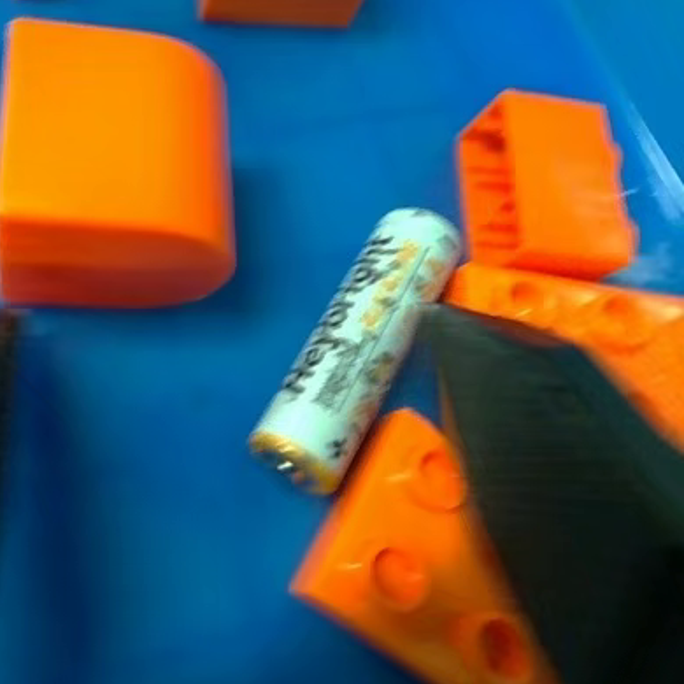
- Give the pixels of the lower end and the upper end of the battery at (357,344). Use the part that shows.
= (289,476) and (426,209)
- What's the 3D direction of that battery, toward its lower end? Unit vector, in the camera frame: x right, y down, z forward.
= x=-0.40, y=0.79, z=-0.46
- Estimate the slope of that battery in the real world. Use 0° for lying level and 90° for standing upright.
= 2°
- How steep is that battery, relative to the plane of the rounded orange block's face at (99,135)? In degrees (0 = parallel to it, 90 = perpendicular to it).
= 1°
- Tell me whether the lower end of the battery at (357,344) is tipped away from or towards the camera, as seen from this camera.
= towards
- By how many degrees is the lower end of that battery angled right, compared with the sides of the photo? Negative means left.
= -27
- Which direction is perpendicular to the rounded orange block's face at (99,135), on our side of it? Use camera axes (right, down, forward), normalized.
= x=0.42, y=-0.30, z=-0.86
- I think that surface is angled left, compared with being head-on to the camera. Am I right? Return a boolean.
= false
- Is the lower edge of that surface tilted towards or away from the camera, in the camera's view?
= towards
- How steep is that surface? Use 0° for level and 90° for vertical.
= 2°
